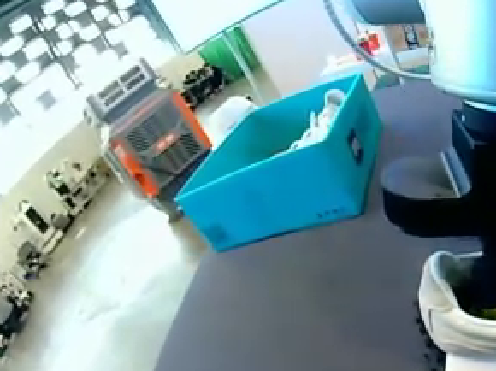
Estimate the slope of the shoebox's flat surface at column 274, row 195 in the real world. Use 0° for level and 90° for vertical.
89 degrees
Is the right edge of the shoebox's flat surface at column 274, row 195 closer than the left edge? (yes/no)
yes
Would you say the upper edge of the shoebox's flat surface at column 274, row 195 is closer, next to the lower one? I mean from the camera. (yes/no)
yes
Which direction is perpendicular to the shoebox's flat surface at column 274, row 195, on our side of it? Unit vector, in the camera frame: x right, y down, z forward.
[-0.31, 0.58, -0.75]
